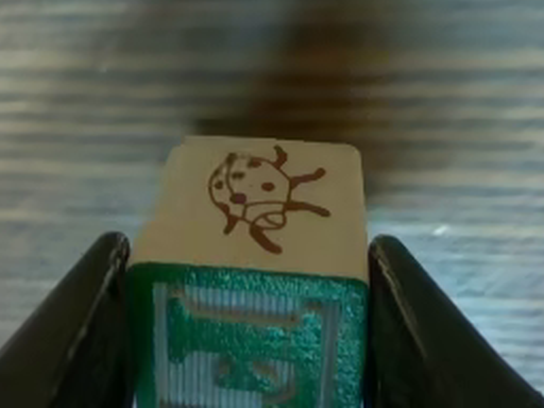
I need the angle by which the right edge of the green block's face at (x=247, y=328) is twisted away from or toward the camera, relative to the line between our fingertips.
4° toward the camera
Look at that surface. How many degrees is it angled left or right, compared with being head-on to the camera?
6° left
